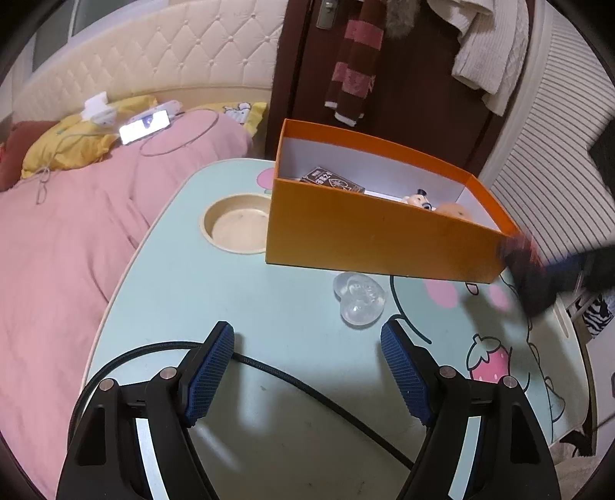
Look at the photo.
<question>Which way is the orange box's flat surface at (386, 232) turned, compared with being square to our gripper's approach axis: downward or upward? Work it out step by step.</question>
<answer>Normal (right, down, forward): (0.03, 0.74, -0.67)
Fingers: (-0.01, -0.22, 0.98)
Result: Down.</answer>
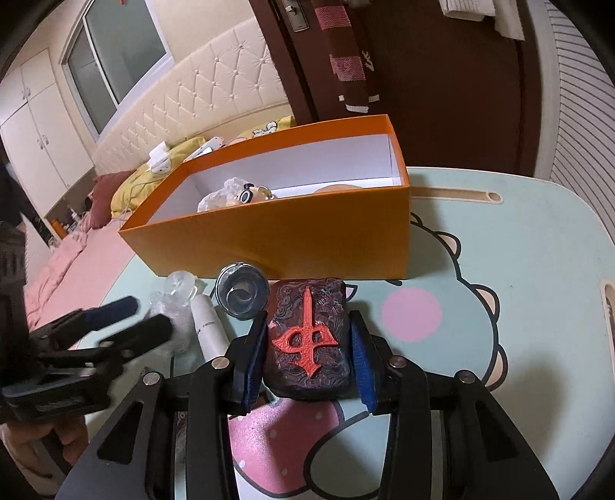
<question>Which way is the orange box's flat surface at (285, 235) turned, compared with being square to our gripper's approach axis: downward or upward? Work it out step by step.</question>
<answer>Normal (right, down, forward): (-0.21, 0.74, -0.64)
Fingers: (-0.01, -0.22, 0.97)
Result: Down.</answer>
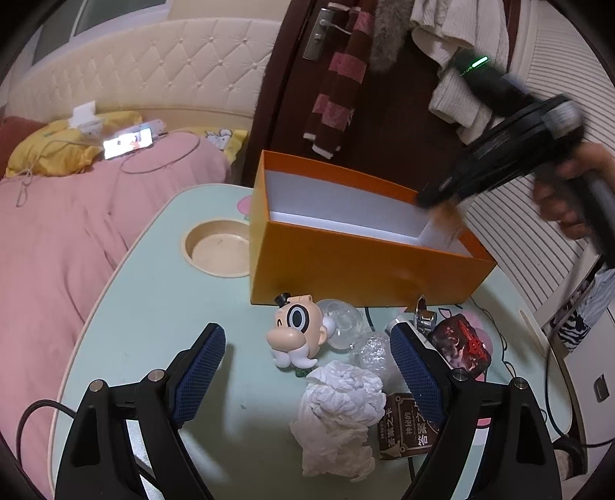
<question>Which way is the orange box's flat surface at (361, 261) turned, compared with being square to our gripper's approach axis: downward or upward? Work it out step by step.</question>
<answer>Normal (right, down, forward): (0.17, 0.64, -0.75)
Fingers: (-0.01, -0.22, 0.98)
Result: Down.</answer>
